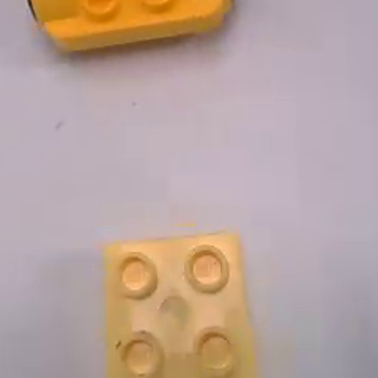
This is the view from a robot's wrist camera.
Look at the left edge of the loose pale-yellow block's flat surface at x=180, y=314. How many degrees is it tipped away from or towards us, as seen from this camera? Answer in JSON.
{"direction": "away", "degrees": 4}
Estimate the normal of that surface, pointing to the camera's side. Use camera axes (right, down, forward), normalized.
[-0.06, -0.21, -0.98]
